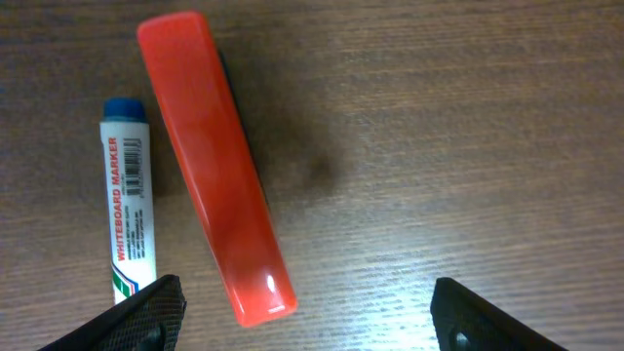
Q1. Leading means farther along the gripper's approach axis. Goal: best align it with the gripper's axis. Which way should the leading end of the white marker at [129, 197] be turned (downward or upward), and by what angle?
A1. turn it 71° downward

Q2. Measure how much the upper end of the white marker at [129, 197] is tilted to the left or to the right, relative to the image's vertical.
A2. 4° to the left

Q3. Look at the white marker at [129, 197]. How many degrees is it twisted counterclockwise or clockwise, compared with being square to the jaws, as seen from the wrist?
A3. 1° counterclockwise

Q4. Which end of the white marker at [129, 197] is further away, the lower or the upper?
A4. the lower end

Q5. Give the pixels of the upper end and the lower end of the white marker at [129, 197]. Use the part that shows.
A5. [122, 98] and [137, 299]

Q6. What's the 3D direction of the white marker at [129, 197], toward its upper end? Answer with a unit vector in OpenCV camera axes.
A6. x=-0.01, y=-0.99, z=-0.11

